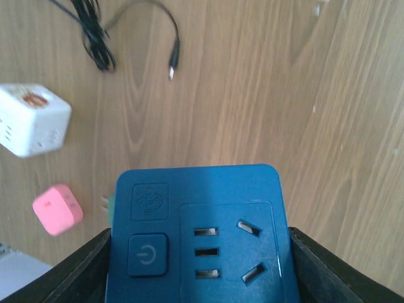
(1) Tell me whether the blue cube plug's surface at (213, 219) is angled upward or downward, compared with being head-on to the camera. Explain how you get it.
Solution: Normal (right, down, forward): [-0.02, -0.40, -0.92]
Result: up
